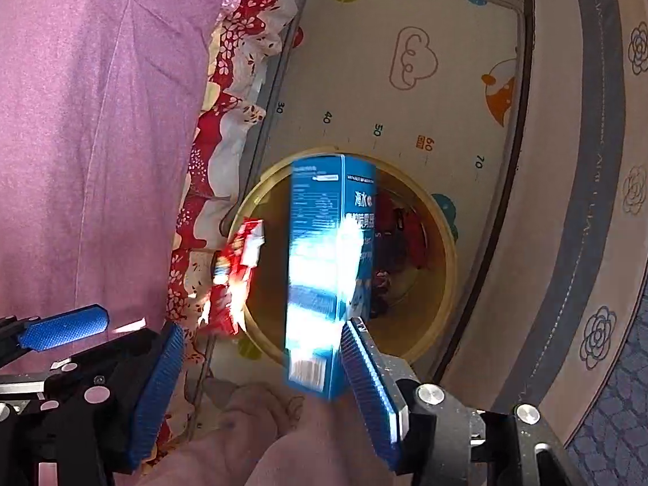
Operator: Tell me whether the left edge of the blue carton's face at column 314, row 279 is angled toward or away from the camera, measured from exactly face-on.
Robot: away
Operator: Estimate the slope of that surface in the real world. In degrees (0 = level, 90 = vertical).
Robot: 15 degrees
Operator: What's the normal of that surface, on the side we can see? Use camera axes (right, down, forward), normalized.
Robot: [-0.48, 0.06, -0.88]
